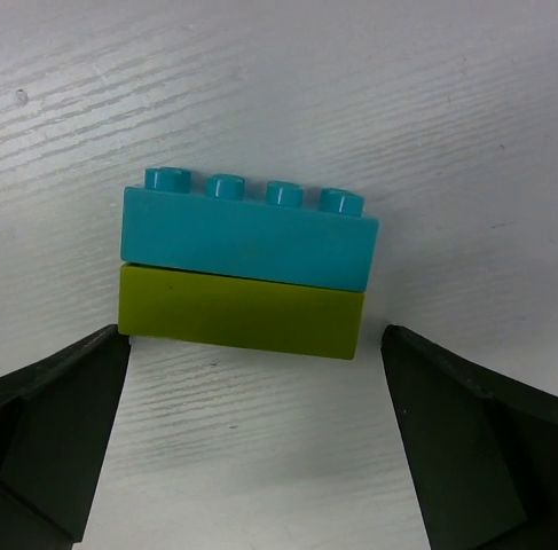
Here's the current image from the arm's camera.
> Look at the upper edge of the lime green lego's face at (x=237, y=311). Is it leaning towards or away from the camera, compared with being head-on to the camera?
towards
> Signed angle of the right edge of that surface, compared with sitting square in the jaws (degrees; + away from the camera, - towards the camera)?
-1
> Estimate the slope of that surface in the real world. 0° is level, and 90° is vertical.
0°
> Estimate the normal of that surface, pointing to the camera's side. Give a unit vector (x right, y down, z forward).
(0.02, 0.26, -0.96)
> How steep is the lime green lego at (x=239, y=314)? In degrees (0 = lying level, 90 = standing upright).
1°
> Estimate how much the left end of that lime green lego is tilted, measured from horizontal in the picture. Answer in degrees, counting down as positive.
-7
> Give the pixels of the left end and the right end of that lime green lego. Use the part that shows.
(x=116, y=298) and (x=360, y=329)
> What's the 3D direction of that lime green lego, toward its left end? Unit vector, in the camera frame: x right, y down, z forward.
(-0.99, -0.13, -0.05)
